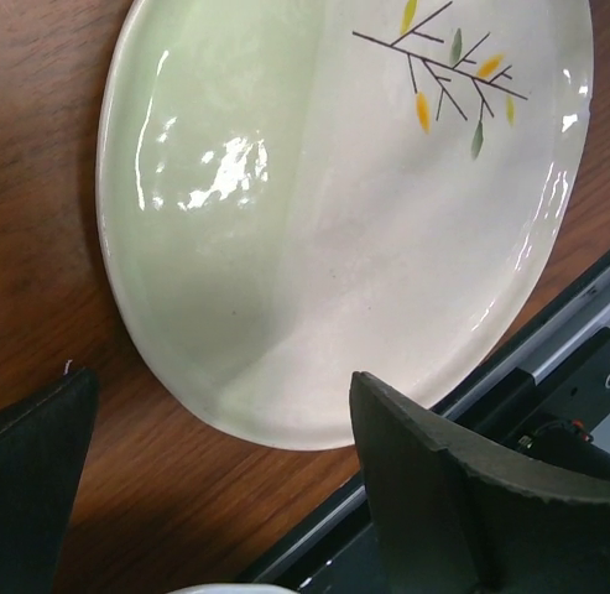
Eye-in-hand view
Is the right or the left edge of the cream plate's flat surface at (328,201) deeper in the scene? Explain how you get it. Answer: Normal (right, down, forward): [0.54, 0.34, -0.77]
Result: Right
